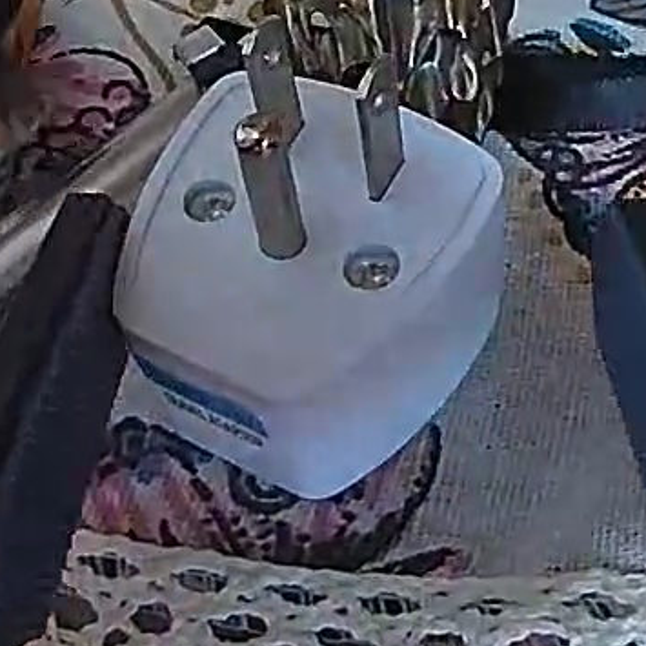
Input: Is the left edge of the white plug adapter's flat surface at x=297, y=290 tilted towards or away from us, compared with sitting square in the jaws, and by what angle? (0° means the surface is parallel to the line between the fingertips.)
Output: away from us by 5 degrees
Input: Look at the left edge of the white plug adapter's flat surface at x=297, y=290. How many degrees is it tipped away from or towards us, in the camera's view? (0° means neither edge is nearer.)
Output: away from us by 8 degrees
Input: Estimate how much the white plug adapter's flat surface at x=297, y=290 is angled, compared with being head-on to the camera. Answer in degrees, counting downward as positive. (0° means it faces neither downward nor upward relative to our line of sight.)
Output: -31
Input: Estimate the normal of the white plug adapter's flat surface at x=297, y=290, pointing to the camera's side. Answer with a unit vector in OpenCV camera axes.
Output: (-0.11, -0.48, -0.87)
